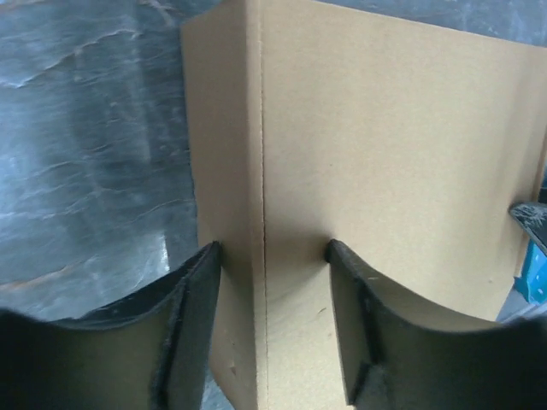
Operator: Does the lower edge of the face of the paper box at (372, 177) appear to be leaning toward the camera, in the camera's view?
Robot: no
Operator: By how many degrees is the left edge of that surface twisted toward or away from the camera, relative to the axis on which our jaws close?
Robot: toward by 35°
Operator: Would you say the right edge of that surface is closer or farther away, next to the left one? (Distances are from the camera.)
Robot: farther away
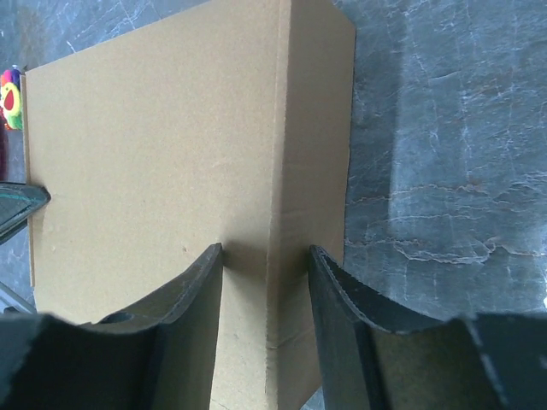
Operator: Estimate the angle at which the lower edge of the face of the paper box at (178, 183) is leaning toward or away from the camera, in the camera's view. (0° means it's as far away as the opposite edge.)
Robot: away by 1°
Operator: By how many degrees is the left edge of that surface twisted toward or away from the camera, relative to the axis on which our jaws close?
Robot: away by 36°
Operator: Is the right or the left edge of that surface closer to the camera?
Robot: right
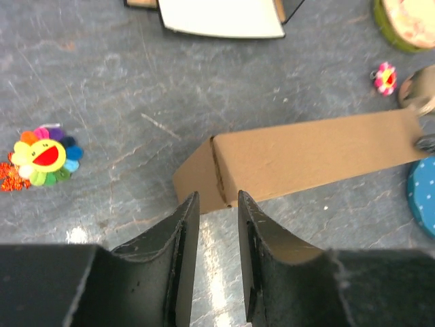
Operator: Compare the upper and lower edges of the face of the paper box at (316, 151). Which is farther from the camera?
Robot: upper
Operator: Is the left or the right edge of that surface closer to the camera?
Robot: left
